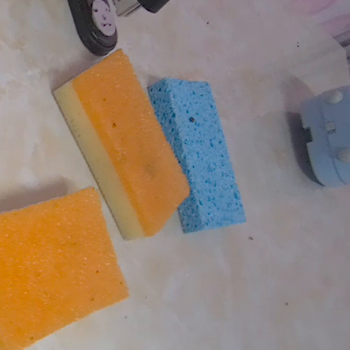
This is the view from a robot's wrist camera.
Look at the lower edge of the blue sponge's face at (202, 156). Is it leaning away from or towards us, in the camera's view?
Towards.
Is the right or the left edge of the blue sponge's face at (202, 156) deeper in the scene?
Right.
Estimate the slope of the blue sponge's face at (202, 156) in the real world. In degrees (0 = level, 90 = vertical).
0 degrees.
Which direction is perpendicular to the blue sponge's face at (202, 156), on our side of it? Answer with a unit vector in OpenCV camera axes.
[0.87, -0.27, -0.41]
